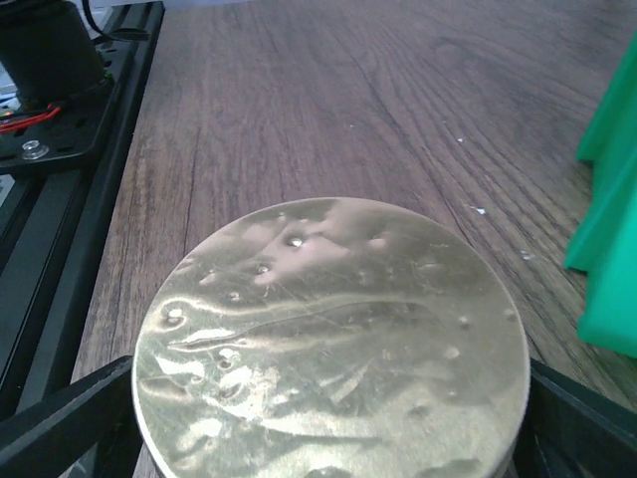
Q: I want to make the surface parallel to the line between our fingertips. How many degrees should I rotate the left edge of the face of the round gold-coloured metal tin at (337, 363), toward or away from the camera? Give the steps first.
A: Normal (right, down, forward): (-0.05, -0.67, -0.74)
Line between the fingertips: (1.00, 0.00, -0.01)
Result: turn it toward the camera by 3°
